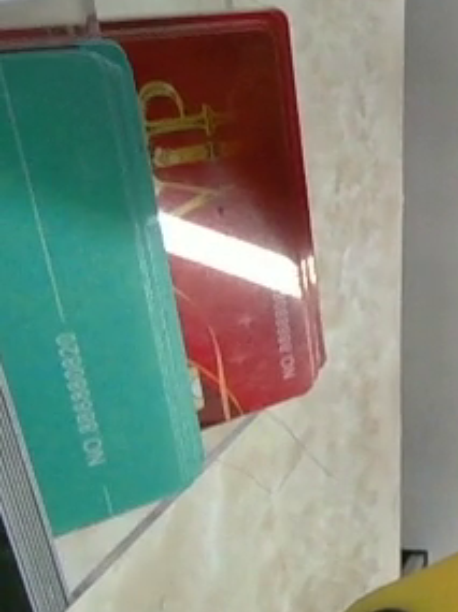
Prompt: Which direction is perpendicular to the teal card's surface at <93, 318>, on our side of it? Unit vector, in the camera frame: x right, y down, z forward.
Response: [0.32, 0.42, -0.85]

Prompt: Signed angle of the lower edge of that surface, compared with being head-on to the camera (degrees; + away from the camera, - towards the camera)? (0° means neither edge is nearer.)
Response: 26

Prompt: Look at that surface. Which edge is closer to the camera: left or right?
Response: Left.

